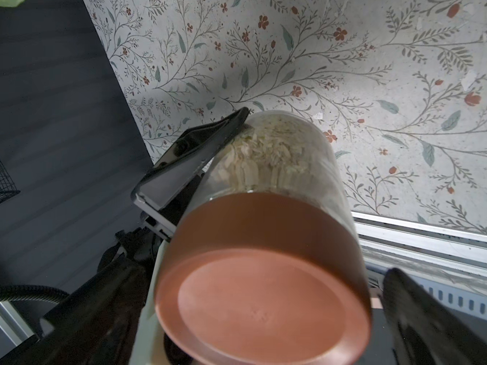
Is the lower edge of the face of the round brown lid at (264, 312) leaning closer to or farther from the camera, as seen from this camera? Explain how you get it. Normal (right, down, forward): x=-0.19, y=0.56, z=-0.81
Result: Farther.
